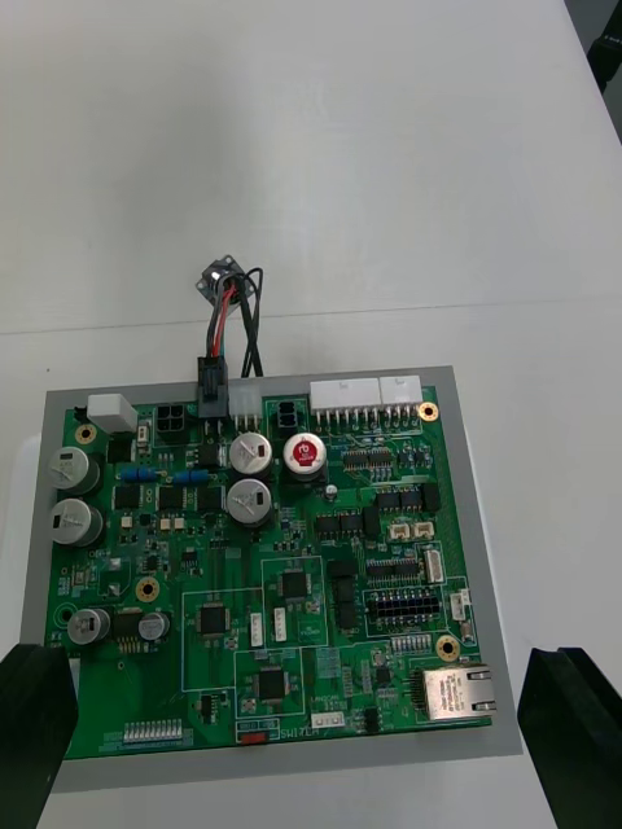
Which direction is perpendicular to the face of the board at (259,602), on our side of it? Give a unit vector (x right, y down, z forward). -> x=0.01, y=-0.33, z=-0.94
